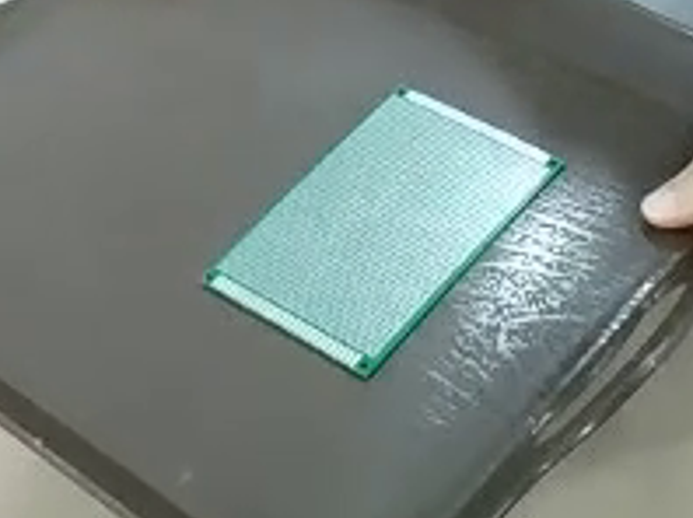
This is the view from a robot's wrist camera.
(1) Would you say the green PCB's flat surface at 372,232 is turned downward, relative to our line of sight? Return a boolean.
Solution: False
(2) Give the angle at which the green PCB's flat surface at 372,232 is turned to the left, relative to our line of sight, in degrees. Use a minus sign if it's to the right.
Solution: 11
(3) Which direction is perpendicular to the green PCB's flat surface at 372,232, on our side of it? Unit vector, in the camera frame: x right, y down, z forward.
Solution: x=-0.17, y=-0.61, z=-0.78
